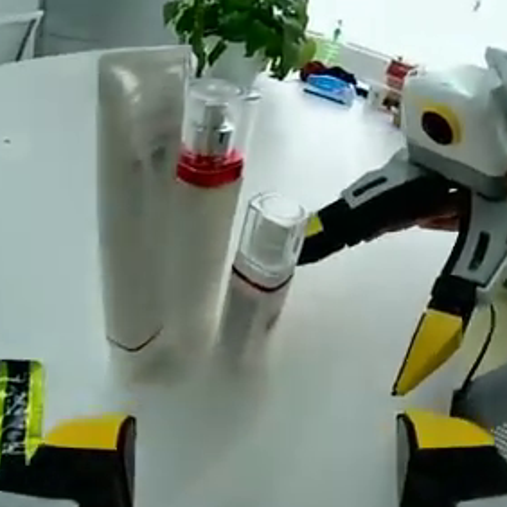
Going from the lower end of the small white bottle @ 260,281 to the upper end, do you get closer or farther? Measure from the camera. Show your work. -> Ends: upper 279,194; lower 241,367
Axis, lower to upper (right, down, forward): (0.17, -0.85, -0.49)
Result: Closer
